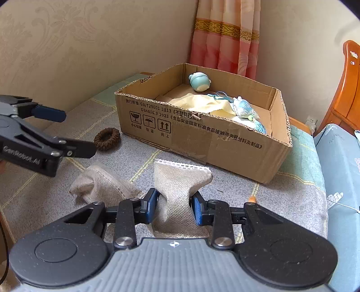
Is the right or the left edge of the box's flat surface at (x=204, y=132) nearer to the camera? right
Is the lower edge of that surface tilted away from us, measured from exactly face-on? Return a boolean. true
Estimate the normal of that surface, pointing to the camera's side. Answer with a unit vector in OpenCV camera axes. (-0.41, 0.59, -0.69)
